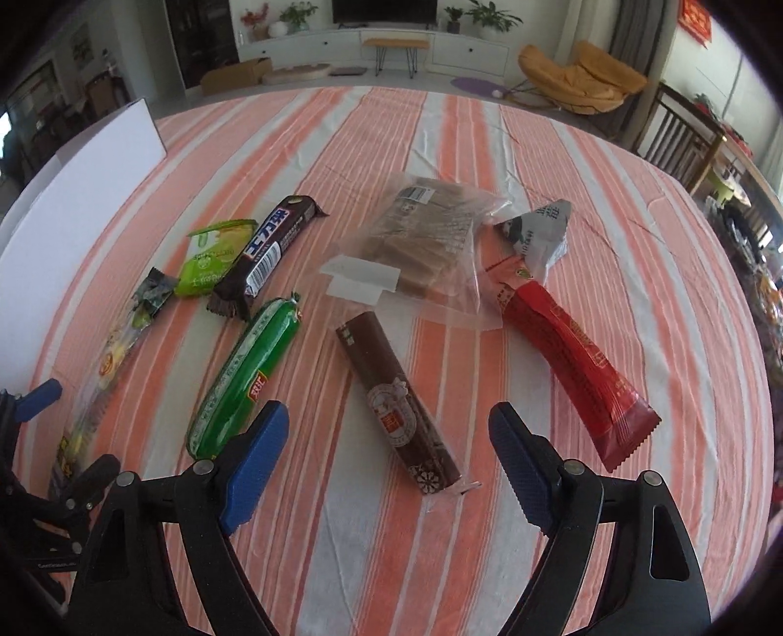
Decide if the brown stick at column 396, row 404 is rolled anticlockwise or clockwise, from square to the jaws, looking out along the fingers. anticlockwise
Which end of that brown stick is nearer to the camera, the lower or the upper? the lower end
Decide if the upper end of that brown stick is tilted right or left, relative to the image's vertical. left
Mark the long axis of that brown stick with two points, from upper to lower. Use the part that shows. column 353, row 318 and column 441, row 490
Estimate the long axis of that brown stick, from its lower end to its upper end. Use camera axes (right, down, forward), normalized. (-0.44, -0.77, 0.46)
